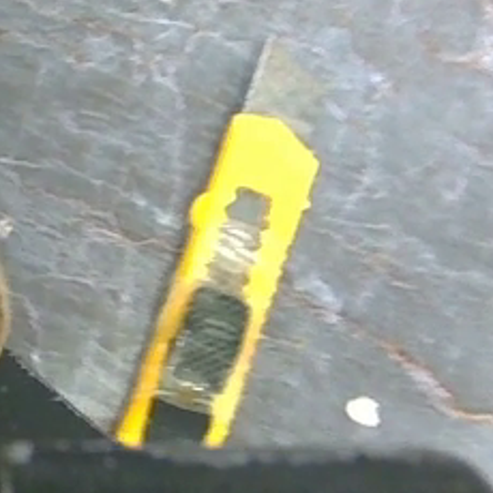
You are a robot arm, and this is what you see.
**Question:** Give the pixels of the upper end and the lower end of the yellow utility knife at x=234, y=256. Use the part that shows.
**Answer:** x=302, y=49 and x=165, y=462

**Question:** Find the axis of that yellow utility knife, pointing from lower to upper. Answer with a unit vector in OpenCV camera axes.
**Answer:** x=0.30, y=-0.92, z=0.26

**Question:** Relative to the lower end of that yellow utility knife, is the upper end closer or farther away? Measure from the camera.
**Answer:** farther away

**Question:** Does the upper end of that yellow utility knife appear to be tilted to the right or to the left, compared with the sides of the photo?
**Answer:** right

